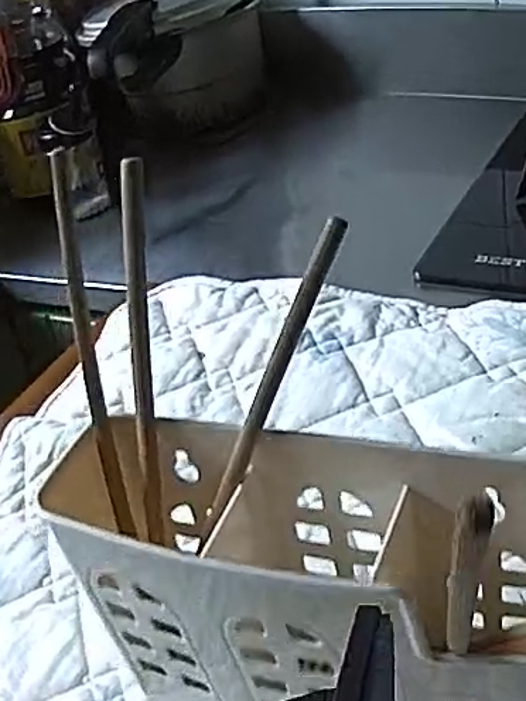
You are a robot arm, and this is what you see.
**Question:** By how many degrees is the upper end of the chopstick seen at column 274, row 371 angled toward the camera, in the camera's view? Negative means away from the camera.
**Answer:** 26

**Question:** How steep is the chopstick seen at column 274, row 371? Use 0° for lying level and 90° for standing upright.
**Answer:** 57°

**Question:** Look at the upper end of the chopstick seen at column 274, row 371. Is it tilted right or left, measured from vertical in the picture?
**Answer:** right

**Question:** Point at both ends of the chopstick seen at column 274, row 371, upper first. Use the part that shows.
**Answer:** column 340, row 217 and column 213, row 527

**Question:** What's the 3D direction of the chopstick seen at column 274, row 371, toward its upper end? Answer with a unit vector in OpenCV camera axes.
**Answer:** x=0.34, y=-0.85, z=-0.40

